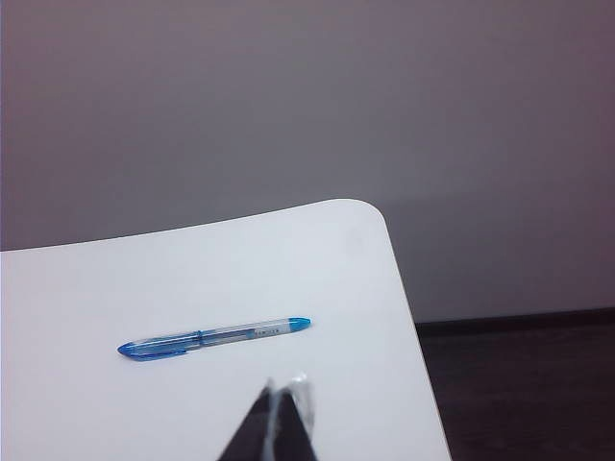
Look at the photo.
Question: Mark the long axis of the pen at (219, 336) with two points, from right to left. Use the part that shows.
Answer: (309, 320) and (118, 354)

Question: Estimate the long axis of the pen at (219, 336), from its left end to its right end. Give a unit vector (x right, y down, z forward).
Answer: x=0.99, y=-0.17, z=0.03

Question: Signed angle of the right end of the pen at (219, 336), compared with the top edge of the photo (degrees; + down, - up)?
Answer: -10

